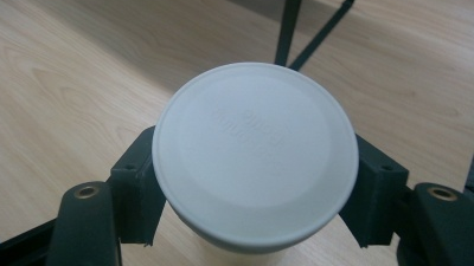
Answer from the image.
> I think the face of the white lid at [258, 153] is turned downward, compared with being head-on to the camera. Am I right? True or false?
False
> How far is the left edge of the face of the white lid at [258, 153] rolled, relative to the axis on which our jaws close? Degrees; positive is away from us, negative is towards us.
1
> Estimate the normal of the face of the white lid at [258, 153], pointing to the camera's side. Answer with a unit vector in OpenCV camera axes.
x=0.04, y=-0.48, z=-0.88
